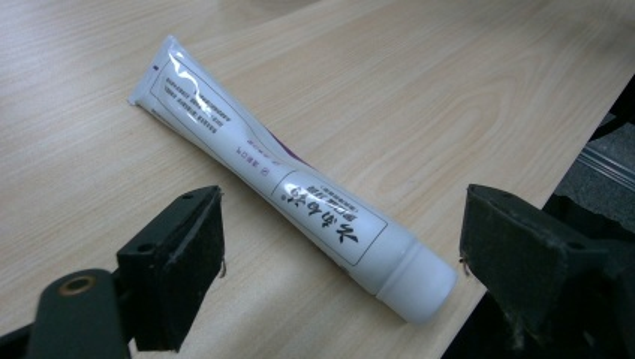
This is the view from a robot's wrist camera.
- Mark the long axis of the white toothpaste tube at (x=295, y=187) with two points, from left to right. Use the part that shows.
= (x=144, y=62) and (x=440, y=306)
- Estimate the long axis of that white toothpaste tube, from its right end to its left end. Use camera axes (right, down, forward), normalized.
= (-0.73, -0.58, 0.37)
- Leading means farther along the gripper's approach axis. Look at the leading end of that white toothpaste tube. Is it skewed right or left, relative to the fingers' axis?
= Left.
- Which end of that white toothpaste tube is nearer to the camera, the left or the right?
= Right.
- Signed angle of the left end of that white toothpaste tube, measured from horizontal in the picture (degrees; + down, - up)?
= -40
